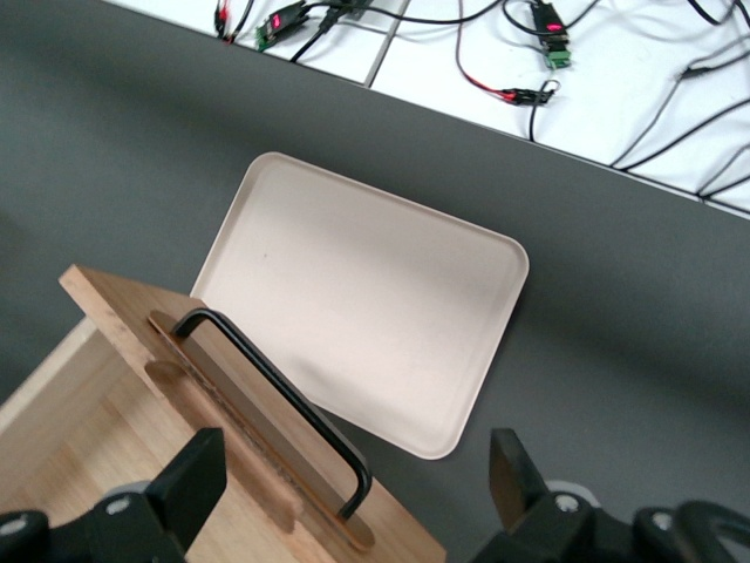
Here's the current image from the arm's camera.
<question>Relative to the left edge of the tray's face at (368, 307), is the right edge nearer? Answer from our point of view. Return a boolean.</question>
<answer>true</answer>
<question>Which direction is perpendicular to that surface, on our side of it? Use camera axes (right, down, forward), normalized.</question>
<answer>x=-0.20, y=-0.16, z=-0.97</answer>
